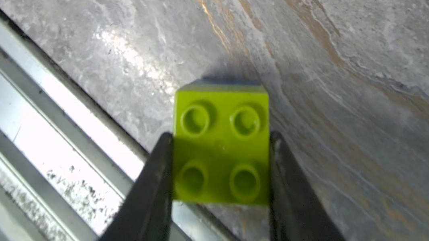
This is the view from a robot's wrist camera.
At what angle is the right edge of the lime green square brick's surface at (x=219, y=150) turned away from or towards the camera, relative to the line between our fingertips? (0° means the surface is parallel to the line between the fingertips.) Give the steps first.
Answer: Normal (right, down, forward): [-0.09, 0.22, -0.97]
Line between the fingertips: [1.00, 0.02, -0.03]
Result: towards by 3 degrees
